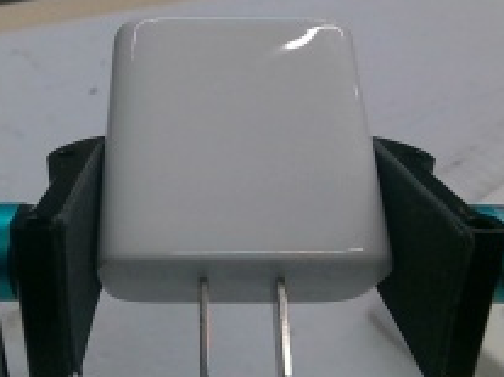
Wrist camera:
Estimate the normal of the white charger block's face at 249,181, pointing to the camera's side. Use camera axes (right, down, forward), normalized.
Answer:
x=0.11, y=-0.44, z=-0.89
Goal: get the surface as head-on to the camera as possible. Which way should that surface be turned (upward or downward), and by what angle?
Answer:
turn it down by 27 deg
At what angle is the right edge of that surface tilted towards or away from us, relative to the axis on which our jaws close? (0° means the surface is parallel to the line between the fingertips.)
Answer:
0 deg
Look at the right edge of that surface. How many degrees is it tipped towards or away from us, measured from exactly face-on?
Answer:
away by 7 deg
